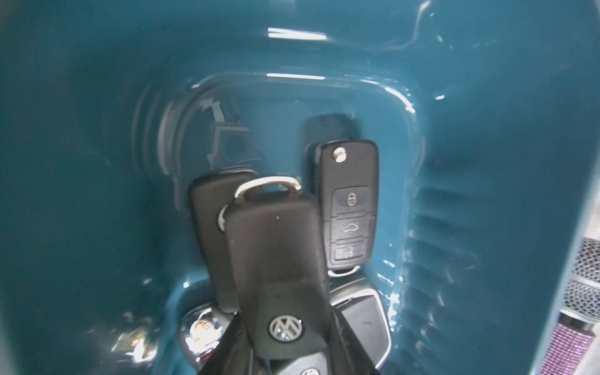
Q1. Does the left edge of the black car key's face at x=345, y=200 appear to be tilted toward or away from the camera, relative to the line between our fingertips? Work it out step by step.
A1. Normal (right, down, forward): x=0.18, y=0.22, z=-0.96
Line between the fingertips: x=1.00, y=0.00, z=0.03
Result: Toward the camera.

